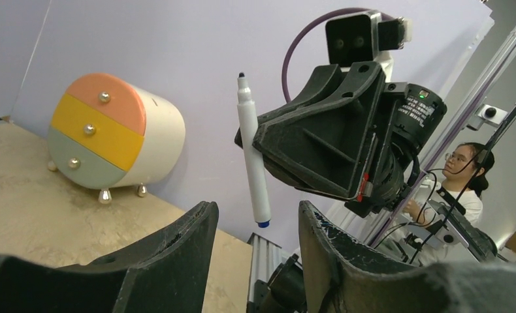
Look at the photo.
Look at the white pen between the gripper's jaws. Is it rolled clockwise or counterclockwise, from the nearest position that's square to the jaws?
counterclockwise
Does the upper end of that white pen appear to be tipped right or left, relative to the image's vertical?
left
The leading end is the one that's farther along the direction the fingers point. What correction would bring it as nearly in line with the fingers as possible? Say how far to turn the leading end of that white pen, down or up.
turn it 62° down
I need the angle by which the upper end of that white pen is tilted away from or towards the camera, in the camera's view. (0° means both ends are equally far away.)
20° towards
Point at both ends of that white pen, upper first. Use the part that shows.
(240, 72) and (263, 227)
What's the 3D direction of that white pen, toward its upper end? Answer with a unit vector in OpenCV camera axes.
(-0.13, -0.93, -0.33)
